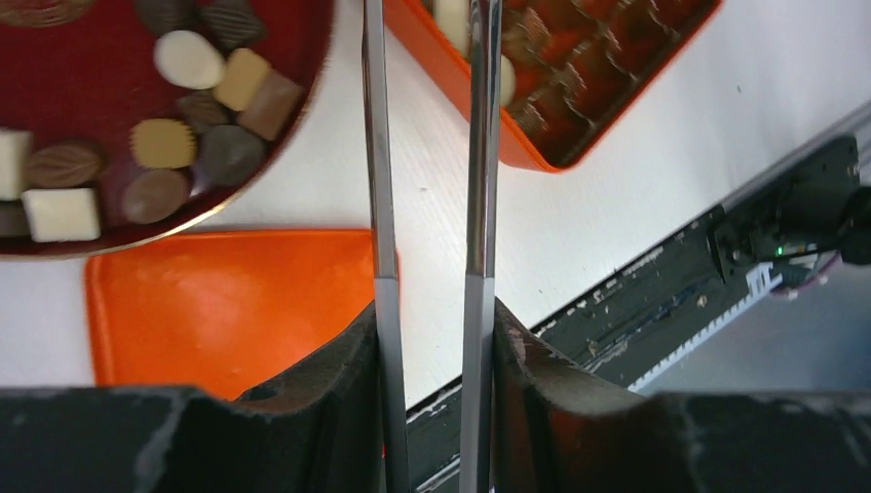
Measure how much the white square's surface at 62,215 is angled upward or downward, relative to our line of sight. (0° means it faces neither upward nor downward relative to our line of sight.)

down by 11°

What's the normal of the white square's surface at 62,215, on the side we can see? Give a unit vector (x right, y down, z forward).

(0.33, 0.23, -0.91)

